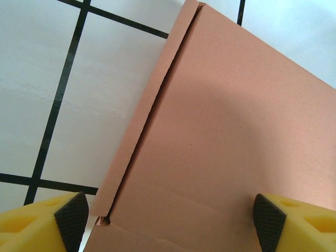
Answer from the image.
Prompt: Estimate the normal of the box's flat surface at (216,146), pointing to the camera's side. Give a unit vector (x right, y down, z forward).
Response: x=0.27, y=-0.05, z=-0.96

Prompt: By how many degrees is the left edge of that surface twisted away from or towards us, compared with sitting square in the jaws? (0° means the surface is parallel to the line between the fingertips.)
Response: Towards by 16 degrees.

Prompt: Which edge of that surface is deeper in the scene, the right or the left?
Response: Right.

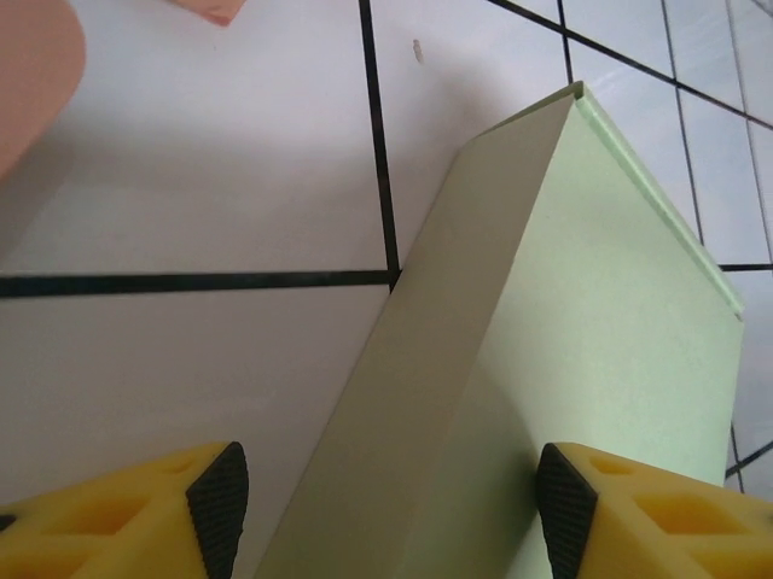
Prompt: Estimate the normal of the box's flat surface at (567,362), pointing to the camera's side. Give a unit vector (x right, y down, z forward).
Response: x=0.56, y=-0.12, z=-0.82

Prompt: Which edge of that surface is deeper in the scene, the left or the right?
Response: Right.

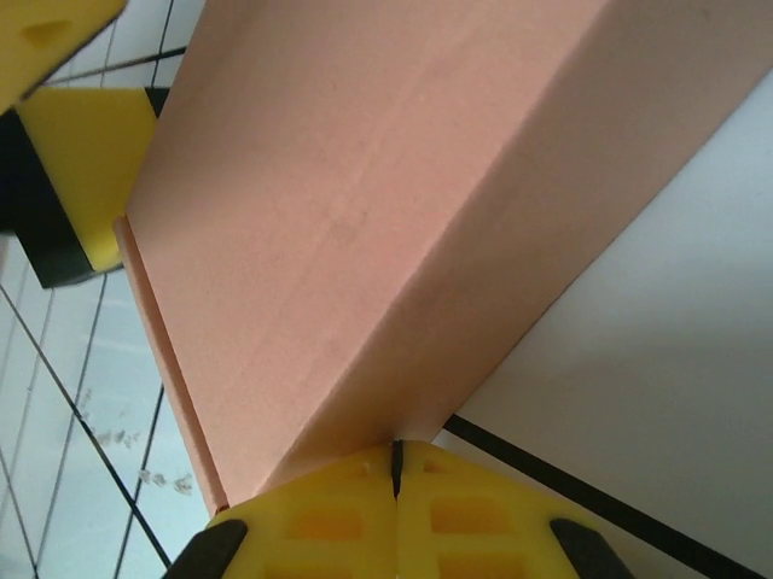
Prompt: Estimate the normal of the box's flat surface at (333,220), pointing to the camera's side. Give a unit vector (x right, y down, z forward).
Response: x=-0.69, y=-0.09, z=-0.72

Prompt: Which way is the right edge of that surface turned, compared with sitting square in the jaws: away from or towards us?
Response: Towards.

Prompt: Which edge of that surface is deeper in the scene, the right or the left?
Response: Left.

